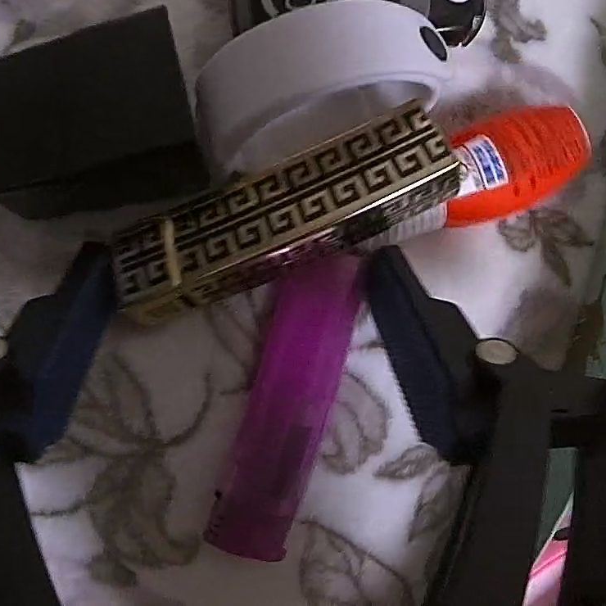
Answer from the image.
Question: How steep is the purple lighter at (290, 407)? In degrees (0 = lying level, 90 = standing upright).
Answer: 0°

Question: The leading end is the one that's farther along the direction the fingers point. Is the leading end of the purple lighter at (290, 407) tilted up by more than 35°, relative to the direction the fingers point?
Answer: yes

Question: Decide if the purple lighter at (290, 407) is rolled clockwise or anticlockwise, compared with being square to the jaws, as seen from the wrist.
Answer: clockwise

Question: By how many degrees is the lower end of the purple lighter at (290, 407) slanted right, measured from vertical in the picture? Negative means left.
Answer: -16

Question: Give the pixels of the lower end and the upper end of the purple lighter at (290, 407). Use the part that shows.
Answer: (242, 557) and (330, 251)

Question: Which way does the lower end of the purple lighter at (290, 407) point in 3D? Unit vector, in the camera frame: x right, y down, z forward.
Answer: [-0.23, 0.97, -0.10]

